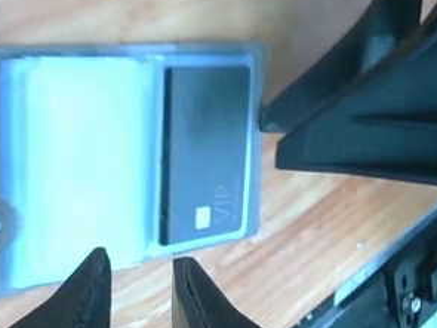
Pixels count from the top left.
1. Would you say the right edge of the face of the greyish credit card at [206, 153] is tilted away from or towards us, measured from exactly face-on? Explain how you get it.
Normal (right, down, forward): x=0.68, y=0.17, z=-0.72
Result: Away.
